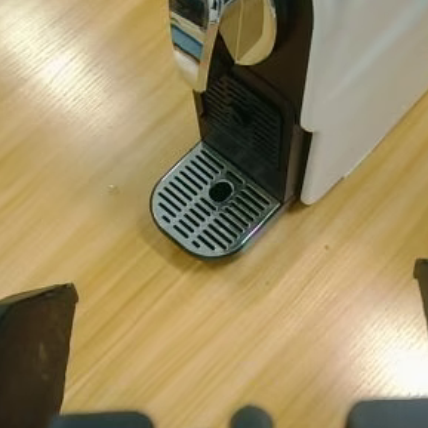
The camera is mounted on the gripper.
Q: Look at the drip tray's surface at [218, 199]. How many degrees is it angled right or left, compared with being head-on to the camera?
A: Left by 2 degrees.
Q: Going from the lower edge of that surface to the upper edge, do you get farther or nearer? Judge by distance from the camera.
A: Farther.
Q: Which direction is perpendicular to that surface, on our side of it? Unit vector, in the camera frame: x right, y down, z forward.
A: [-0.05, -0.46, -0.89]
